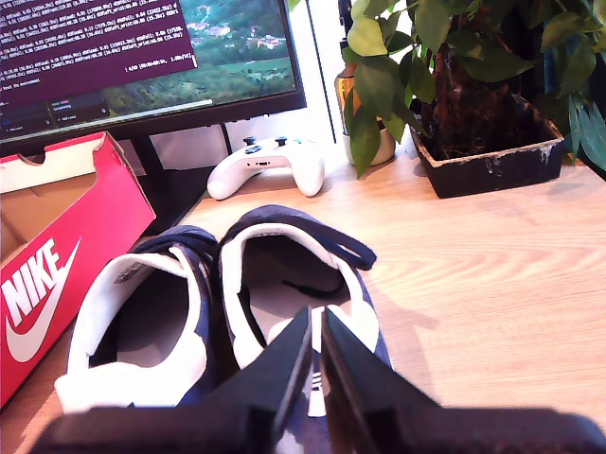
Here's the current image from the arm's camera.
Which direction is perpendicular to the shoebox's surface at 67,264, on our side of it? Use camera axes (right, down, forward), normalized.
[0.96, -0.13, -0.24]

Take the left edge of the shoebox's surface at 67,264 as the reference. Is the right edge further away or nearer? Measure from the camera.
Further away.

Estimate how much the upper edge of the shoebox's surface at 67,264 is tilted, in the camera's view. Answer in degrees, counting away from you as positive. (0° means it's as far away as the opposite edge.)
8

